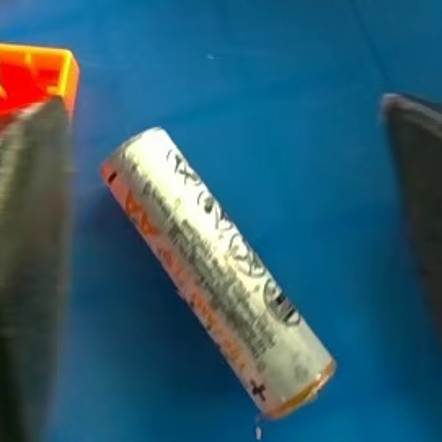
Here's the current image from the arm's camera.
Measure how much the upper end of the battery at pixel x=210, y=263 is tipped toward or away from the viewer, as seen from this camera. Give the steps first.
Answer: Ends: upper x=128, y=140; lower x=305, y=404
Axis, lower to upper (right, down, forward): (-0.57, -0.82, -0.01)
Result: 3 degrees toward the viewer
